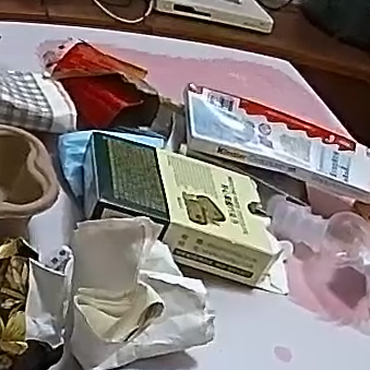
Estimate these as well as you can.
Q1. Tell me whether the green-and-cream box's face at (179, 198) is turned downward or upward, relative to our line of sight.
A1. Up

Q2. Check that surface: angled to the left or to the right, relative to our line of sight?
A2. Right

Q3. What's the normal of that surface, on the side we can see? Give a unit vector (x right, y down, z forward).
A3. (0.40, -0.78, -0.48)

